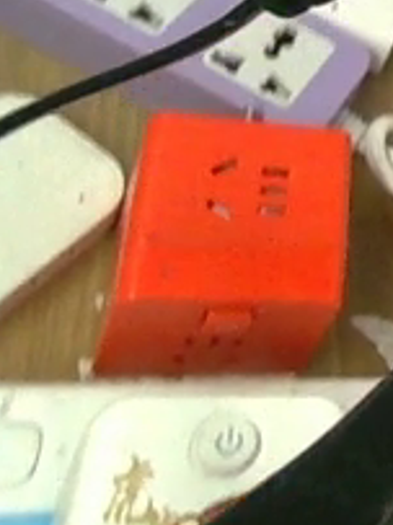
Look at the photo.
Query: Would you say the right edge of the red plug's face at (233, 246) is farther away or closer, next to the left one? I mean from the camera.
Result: Farther away
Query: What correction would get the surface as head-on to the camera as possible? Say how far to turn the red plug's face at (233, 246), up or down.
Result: Turn it 25° down
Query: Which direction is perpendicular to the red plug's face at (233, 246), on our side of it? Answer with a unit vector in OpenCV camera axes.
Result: x=0.14, y=-0.41, z=-0.90
